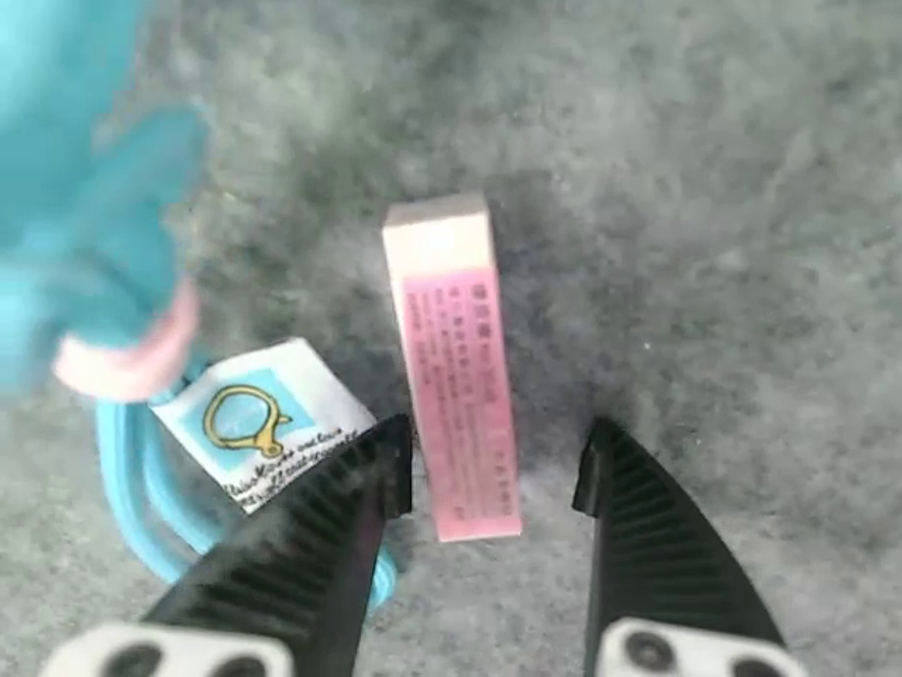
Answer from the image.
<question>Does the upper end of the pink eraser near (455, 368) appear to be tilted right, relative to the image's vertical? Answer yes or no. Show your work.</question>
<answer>Ends: upper (431, 200); lower (480, 540)
Result: No.</answer>
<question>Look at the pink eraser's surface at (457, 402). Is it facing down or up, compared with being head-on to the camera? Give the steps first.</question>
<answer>Normal (right, down, forward): (-0.01, 0.42, -0.91)
Result: Down.</answer>
